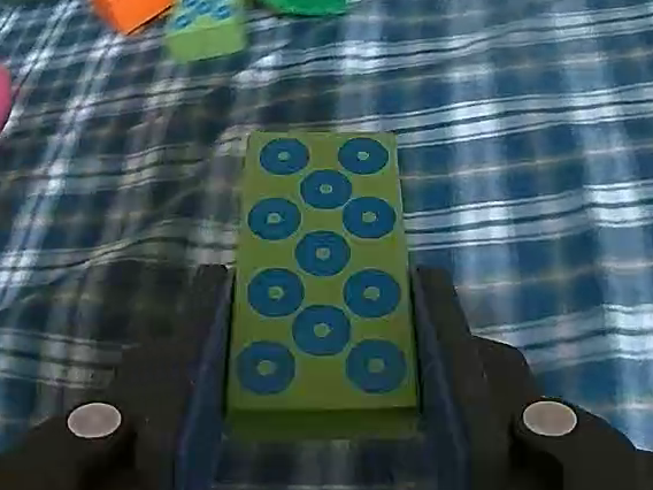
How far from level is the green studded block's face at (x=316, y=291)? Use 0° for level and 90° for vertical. 11 deg
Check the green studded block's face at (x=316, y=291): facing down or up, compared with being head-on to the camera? up
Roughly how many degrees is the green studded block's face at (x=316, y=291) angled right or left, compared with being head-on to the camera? 3 deg left
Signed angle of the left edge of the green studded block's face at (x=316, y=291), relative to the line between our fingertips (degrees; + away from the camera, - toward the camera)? 2
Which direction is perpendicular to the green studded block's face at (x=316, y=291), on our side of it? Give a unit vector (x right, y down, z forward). (-0.04, -0.54, -0.84)
